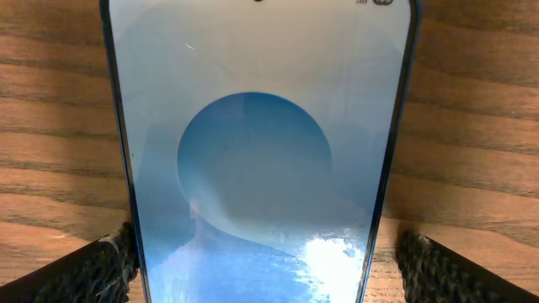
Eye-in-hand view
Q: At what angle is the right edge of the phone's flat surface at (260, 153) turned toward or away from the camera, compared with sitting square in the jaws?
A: 0 degrees
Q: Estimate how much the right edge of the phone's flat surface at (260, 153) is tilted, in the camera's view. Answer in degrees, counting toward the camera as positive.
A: 3
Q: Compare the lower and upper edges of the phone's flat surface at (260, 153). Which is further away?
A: Lower
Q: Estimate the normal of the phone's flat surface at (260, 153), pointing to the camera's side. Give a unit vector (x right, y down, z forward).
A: x=-0.02, y=0.36, z=-0.93
